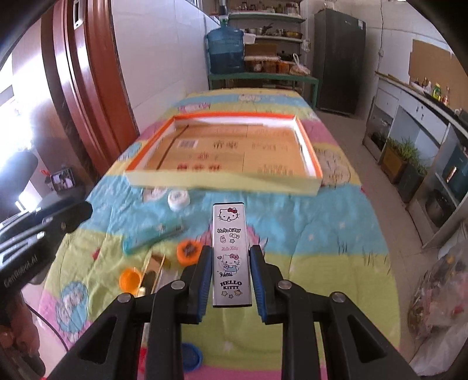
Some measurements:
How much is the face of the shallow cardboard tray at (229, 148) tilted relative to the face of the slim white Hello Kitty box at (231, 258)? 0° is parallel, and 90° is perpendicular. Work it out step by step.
Normal (right, down, forward): [-0.04, -0.70, -0.72]
Other normal: [-0.10, -0.67, -0.74]
Result: 4°

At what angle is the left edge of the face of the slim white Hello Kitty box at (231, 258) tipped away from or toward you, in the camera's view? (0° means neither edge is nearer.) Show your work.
Normal (right, down, forward): [-0.10, -0.67, -0.74]
Result: Away by 7°

